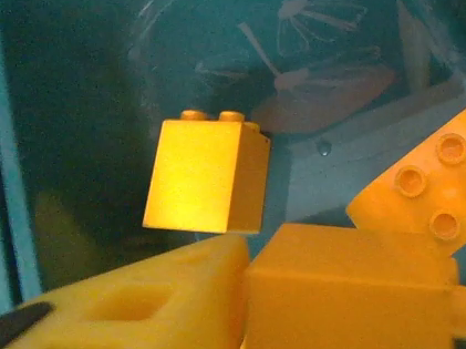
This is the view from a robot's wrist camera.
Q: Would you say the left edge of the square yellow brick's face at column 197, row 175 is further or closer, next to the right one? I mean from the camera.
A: further
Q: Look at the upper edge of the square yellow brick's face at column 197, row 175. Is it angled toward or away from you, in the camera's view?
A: away from me
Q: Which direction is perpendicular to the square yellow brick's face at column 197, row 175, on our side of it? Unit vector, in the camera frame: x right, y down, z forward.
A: (-0.44, -0.13, -0.89)
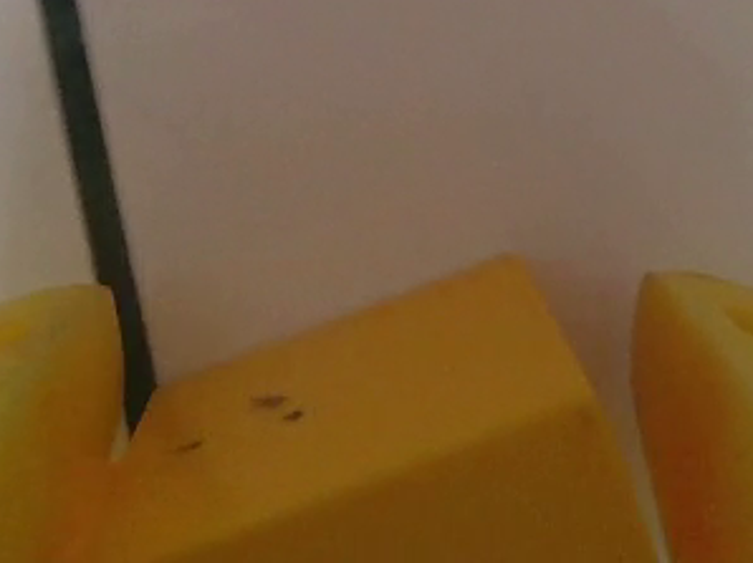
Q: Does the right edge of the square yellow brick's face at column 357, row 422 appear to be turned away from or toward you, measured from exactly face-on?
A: toward me
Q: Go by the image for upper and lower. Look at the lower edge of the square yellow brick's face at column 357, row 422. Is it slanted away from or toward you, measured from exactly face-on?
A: toward me
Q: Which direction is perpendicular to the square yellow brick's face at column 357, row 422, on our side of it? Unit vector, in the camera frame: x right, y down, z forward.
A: (-0.34, -0.88, -0.32)
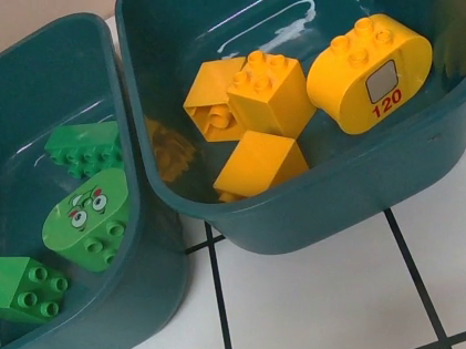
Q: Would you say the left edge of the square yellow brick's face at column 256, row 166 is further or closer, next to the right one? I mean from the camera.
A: further
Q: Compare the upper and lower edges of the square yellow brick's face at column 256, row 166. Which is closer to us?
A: the lower edge
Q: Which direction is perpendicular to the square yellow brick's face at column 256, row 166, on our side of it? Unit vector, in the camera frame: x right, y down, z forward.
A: (-0.42, -0.56, -0.71)
